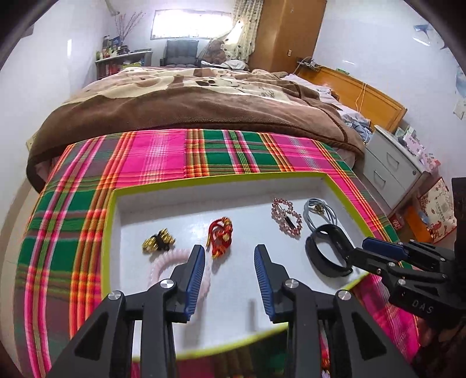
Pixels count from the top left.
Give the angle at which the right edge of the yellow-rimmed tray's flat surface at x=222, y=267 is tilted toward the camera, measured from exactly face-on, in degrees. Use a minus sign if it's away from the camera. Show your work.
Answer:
Normal (right, down, forward): [0.17, -0.71, -0.69]
Result: -8
